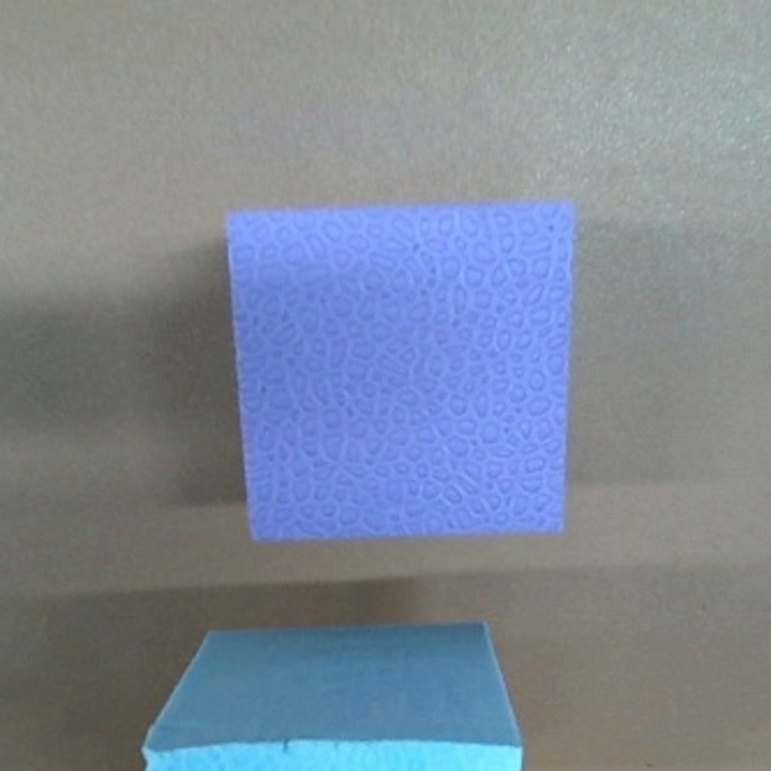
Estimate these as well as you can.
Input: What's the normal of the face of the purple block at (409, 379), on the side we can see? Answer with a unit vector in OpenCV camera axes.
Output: [-0.01, 0.16, -0.99]
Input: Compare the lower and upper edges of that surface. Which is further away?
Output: Lower.
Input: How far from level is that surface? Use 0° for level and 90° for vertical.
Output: 0 deg.
